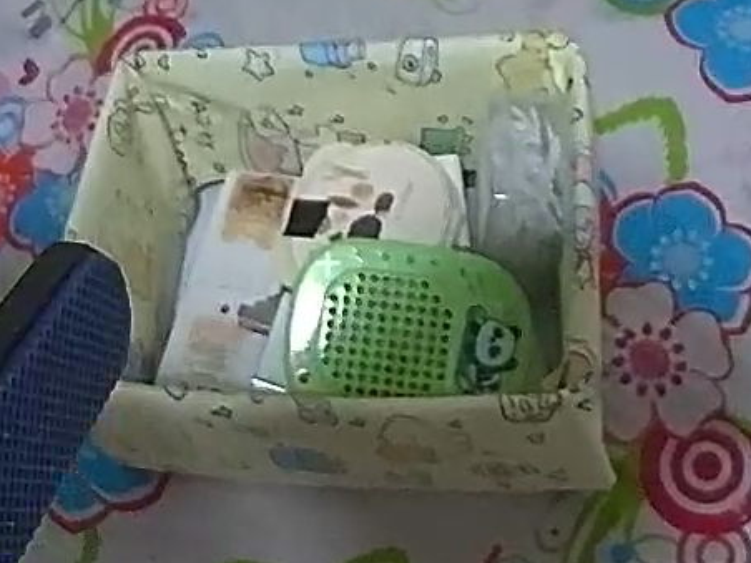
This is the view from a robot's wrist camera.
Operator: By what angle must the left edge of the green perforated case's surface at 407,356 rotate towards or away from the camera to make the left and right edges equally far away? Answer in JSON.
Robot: {"turn": "towards", "degrees": 1}
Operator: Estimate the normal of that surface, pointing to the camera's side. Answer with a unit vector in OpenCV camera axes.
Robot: (-0.04, -0.03, -1.00)
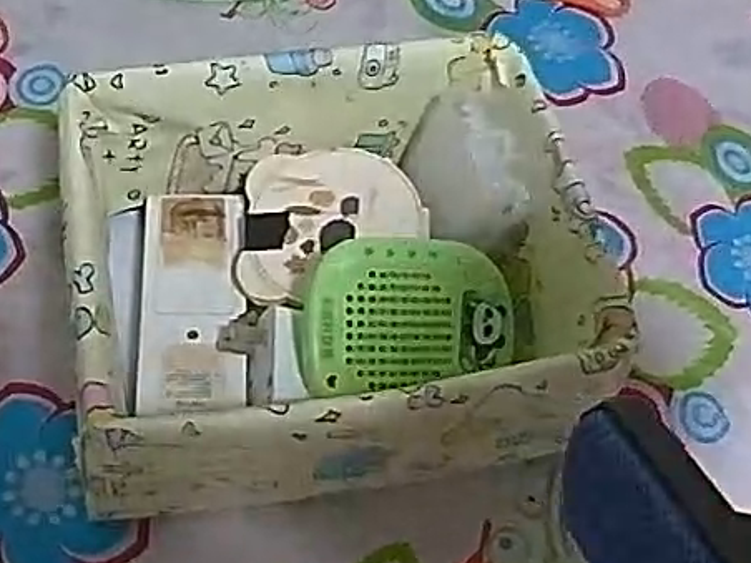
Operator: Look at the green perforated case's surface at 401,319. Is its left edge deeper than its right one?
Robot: No.
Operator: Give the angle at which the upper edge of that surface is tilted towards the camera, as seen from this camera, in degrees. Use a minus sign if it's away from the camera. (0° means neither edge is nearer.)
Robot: -5
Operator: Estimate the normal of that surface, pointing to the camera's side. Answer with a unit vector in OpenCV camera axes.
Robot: (0.44, -0.10, -0.89)
